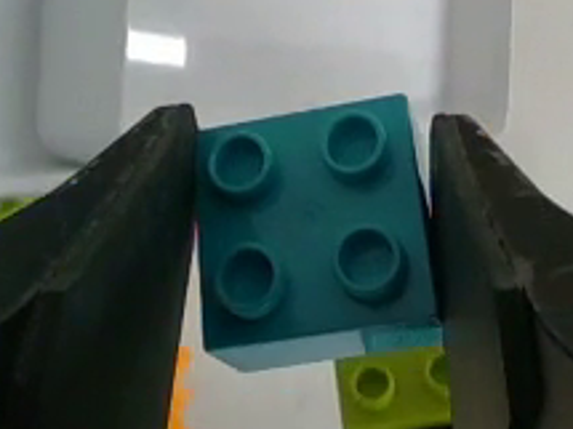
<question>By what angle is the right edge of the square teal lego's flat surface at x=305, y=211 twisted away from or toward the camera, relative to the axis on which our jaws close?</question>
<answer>6 degrees toward the camera</answer>
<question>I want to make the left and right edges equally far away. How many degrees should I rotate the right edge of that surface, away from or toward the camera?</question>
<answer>turn it 10 degrees away from the camera</answer>
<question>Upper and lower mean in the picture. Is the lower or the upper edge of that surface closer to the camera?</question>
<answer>the lower edge</answer>
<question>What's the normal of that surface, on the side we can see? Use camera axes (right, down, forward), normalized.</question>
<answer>[-0.18, -0.32, -0.93]</answer>
